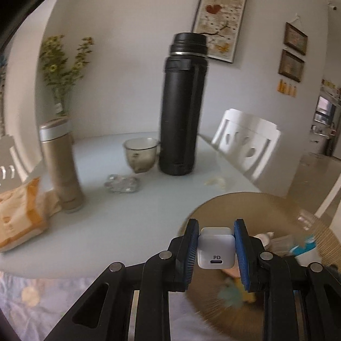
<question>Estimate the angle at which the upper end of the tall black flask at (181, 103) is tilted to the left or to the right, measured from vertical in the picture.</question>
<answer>5° right</answer>
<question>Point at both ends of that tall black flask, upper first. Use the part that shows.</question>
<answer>(190, 32) and (177, 176)</answer>
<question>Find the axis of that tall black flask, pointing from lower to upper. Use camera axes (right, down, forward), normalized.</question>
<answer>x=0.00, y=-0.89, z=-0.45</answer>
